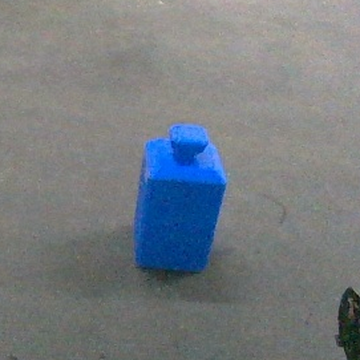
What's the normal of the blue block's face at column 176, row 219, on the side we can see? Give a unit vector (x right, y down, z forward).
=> [0.09, 0.53, -0.84]
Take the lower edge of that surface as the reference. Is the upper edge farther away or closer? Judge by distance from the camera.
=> closer
